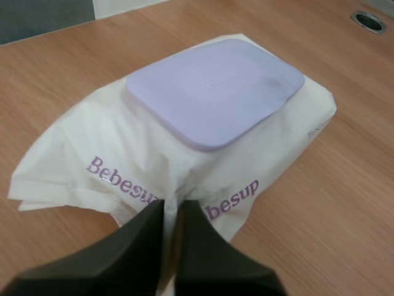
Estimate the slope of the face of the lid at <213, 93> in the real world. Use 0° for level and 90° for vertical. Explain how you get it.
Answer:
Normal (right, down, forward): (0.20, -0.59, -0.78)
Up: (0.22, -0.53, -0.82)
Result: 4°
